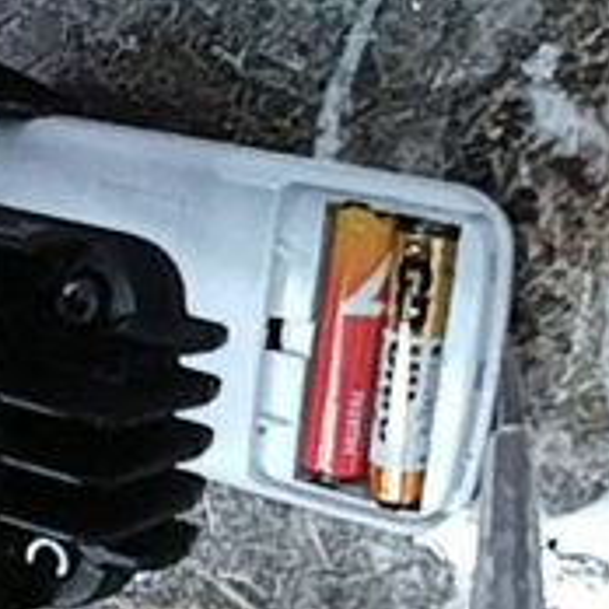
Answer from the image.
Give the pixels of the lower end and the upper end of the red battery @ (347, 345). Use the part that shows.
(331, 482) and (364, 208)
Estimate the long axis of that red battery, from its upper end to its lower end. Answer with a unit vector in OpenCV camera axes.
x=-0.12, y=0.98, z=0.17
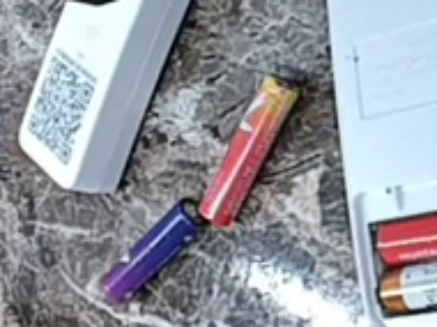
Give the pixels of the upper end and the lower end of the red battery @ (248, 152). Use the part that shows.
(285, 80) and (212, 225)
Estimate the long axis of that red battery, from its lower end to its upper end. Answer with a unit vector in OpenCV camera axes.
x=0.44, y=-0.85, z=-0.30
